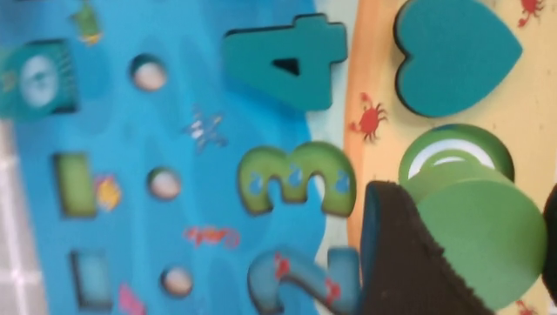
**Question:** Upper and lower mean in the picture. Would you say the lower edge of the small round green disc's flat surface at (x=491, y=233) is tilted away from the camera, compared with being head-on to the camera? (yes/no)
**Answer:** yes

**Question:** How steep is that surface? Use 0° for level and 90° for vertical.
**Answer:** 6°

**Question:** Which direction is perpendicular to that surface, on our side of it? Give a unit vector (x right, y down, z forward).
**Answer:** [-0.07, 0.31, -0.95]

